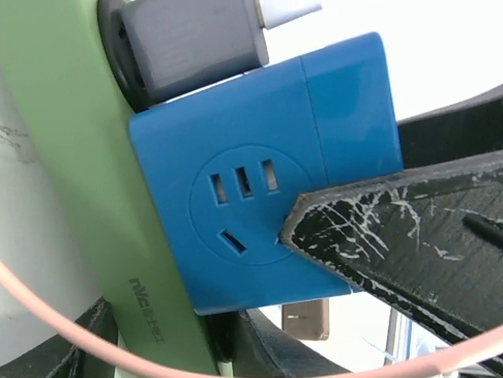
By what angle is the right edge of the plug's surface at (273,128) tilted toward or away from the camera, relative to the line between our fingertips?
toward by 15 degrees
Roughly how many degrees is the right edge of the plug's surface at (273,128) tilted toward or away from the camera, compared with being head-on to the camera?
toward by 2 degrees
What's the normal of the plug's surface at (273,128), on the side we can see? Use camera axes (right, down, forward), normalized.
x=-0.09, y=0.26, z=-0.96
